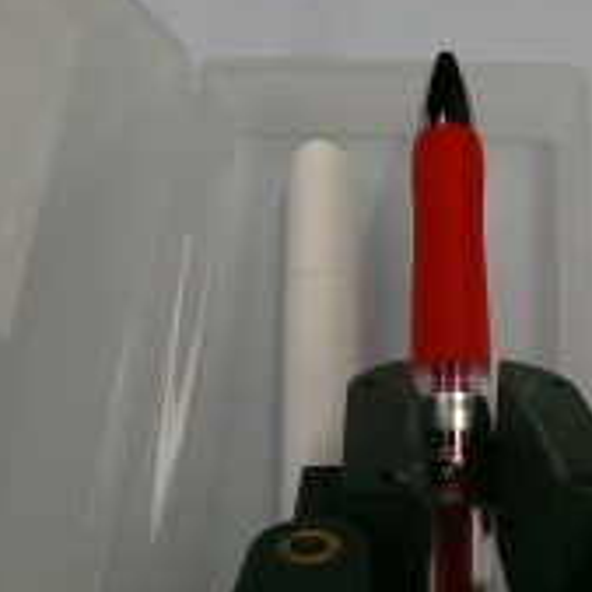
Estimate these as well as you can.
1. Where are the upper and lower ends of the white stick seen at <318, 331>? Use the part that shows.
<330, 141> and <306, 517>
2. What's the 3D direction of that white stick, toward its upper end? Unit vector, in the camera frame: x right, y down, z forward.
[0.07, -0.93, 0.36]
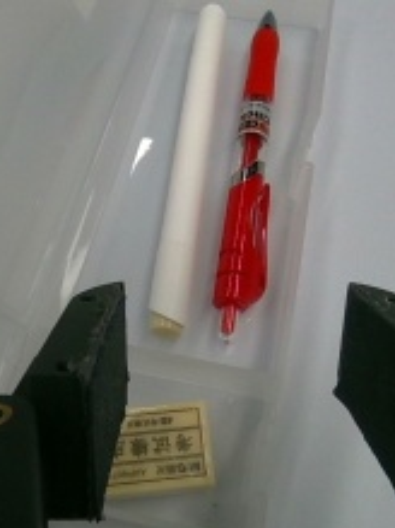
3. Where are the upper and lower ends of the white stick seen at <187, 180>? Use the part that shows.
<214, 5> and <164, 335>
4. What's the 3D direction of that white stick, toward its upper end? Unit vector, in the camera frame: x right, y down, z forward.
[0.11, -0.87, 0.49]
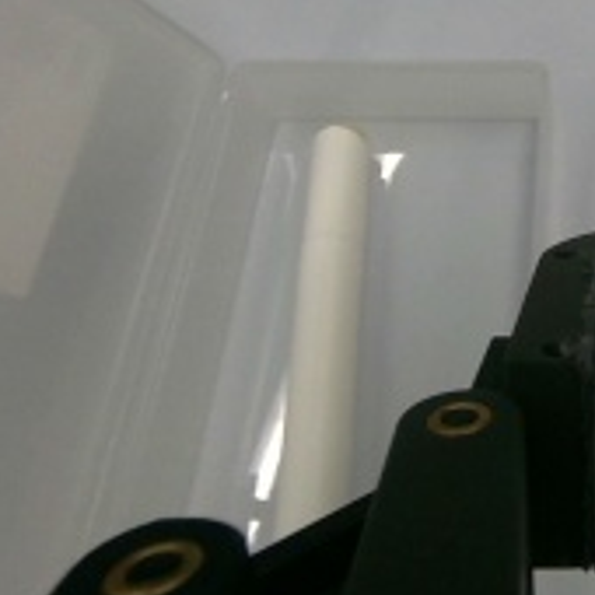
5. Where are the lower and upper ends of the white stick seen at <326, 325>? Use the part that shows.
<310, 535> and <343, 127>
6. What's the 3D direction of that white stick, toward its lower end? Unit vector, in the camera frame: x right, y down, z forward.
[-0.07, 0.94, -0.33]
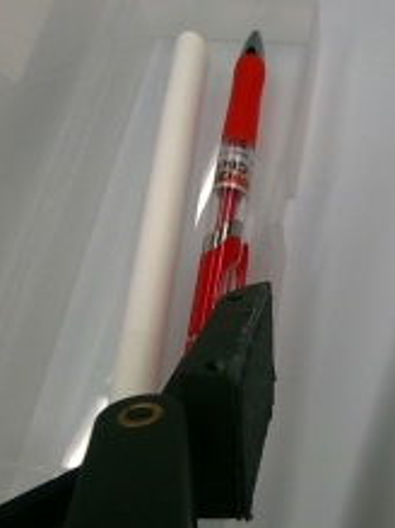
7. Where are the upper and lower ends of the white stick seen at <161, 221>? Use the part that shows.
<195, 33> and <130, 403>
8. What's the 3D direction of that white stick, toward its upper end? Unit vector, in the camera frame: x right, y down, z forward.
[0.13, -0.90, 0.41]
